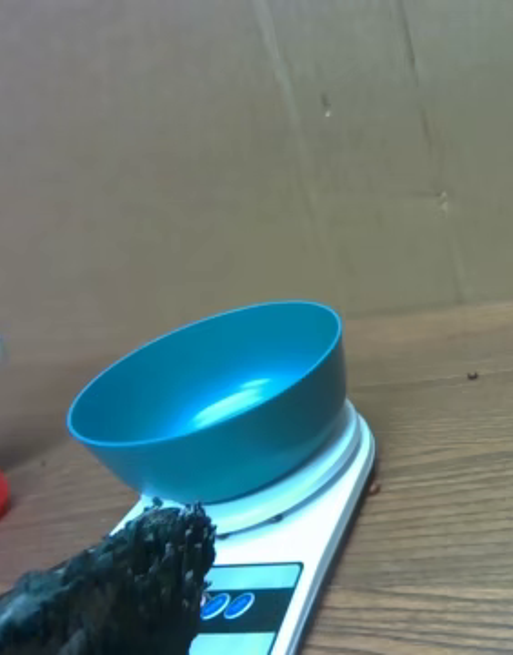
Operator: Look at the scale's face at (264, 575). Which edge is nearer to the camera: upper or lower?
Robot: the lower edge
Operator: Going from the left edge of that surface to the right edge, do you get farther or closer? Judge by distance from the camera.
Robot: closer
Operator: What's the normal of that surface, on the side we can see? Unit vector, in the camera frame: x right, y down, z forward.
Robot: [-0.35, -0.84, -0.43]
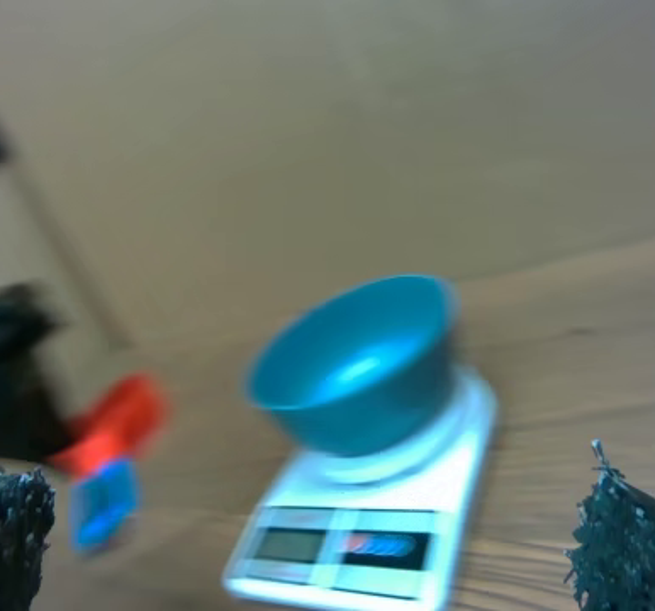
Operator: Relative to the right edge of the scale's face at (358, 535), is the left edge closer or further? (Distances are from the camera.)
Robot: further
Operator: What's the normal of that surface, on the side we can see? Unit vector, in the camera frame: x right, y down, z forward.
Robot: [-0.47, -0.78, -0.41]
